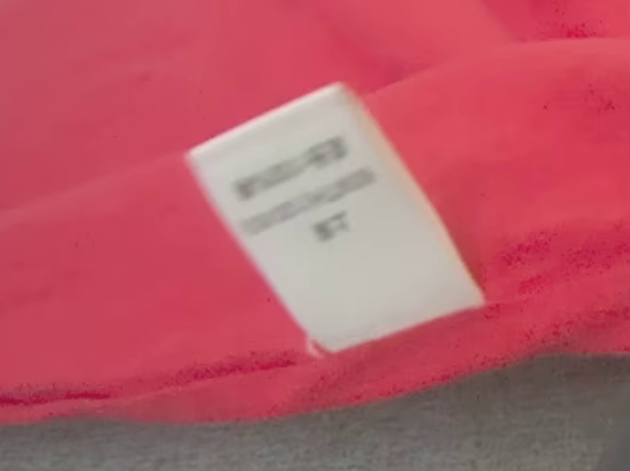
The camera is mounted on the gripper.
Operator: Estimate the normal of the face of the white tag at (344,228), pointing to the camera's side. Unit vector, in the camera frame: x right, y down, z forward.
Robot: x=-0.41, y=0.42, z=-0.81
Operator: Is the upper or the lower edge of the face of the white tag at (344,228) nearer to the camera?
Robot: The upper edge
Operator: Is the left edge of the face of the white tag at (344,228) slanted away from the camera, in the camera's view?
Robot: Yes
